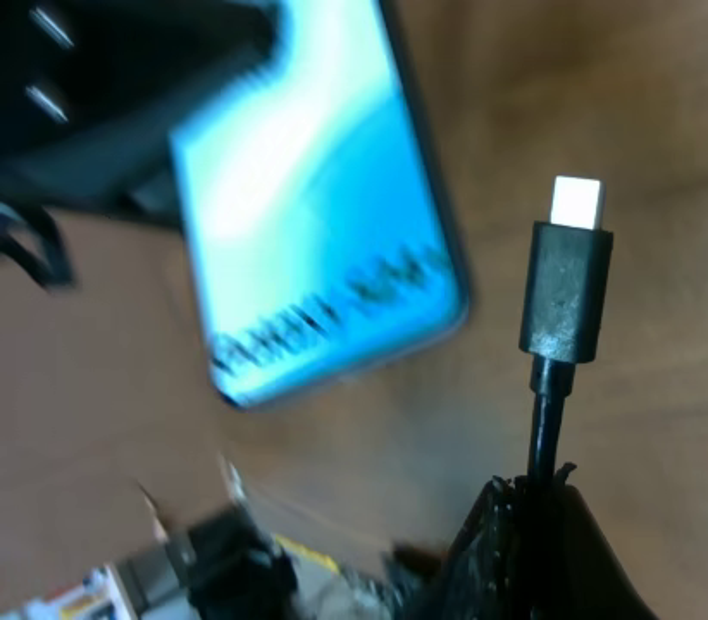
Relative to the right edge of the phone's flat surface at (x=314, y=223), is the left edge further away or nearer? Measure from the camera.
further away
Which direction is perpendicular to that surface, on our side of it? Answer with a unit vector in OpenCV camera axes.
(-0.66, -0.05, -0.75)
